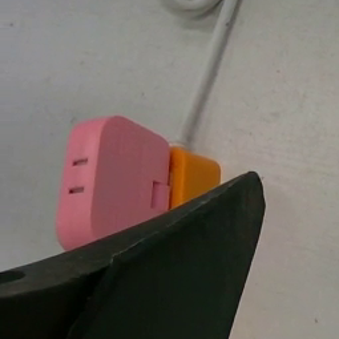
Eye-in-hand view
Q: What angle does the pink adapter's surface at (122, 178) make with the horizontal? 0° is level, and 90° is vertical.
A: 83 degrees
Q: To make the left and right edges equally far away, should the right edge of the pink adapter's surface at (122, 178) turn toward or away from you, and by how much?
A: Turn it 52 degrees toward me
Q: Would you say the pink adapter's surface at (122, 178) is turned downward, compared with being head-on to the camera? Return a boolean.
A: False
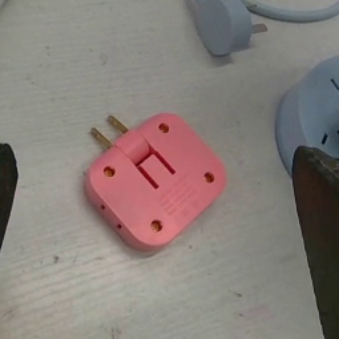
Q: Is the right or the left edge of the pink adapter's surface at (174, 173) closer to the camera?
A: The left edge
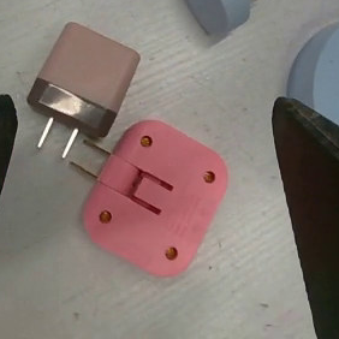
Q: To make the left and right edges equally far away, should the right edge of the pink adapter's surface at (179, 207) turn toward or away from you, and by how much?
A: Turn it 12 degrees toward me
